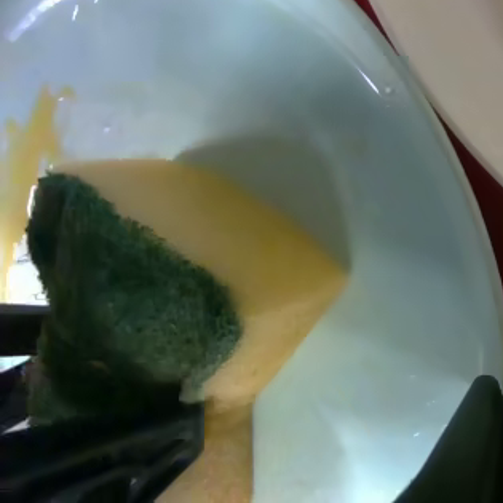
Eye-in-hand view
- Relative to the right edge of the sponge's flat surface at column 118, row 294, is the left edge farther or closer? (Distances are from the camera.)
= farther
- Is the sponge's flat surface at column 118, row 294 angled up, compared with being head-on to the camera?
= nope
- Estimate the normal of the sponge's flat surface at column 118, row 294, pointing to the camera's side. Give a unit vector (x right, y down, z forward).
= x=-0.60, y=0.20, z=-0.77
